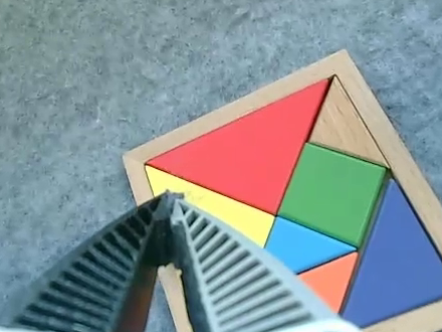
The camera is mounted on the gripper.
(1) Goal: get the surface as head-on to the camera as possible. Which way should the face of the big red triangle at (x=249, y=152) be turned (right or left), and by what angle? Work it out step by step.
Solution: Normal (right, down, forward): x=-0.21, y=-0.27, z=-0.94
Result: turn it 9 degrees right
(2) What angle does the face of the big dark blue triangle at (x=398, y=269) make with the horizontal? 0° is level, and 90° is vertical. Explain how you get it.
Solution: Normal (right, down, forward): x=-0.17, y=-0.25, z=-0.95
Up: x=-0.21, y=-0.27, z=-0.94
Result: 3 degrees
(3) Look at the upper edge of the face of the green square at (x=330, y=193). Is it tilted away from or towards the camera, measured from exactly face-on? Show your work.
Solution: Normal (right, down, forward): x=-0.19, y=-0.26, z=-0.95
Result: away
